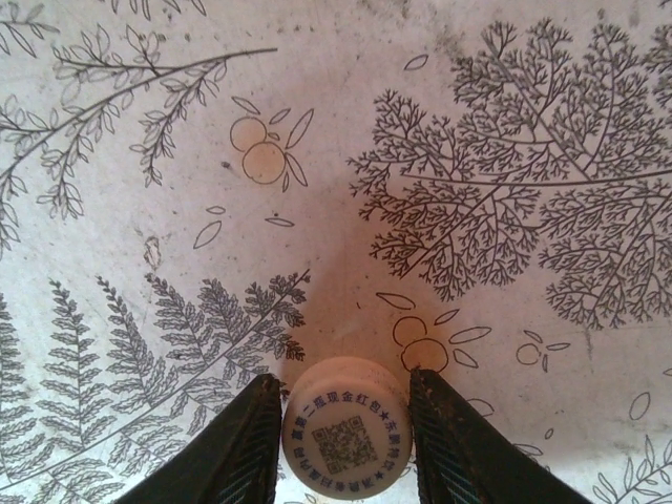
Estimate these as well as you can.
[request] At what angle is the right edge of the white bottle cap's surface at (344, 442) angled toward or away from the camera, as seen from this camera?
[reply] 0 degrees.
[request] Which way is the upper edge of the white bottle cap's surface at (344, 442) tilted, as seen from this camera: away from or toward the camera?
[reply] Toward the camera.
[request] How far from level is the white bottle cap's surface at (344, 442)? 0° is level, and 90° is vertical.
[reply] 3 degrees.
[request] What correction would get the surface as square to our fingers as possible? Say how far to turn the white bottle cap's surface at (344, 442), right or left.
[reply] Turn it right by 1 degree.
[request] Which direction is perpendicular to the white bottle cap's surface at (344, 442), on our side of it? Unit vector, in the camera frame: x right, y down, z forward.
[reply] [-0.02, 0.10, -0.99]
